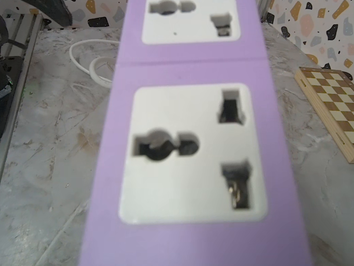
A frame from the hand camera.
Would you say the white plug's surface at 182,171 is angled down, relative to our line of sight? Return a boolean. False
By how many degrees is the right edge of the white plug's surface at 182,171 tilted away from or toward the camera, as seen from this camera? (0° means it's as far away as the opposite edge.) Toward the camera by 8°.
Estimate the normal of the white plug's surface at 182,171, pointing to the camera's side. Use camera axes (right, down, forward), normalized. [-0.15, -0.38, -0.91]
